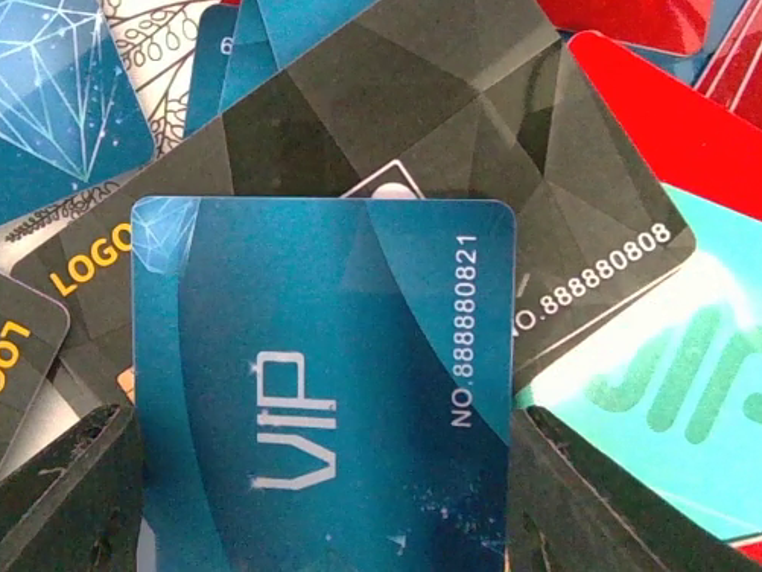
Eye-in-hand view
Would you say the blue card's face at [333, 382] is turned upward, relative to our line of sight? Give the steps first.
Normal (right, down, forward): x=0.02, y=0.18, z=-0.98
Result: No

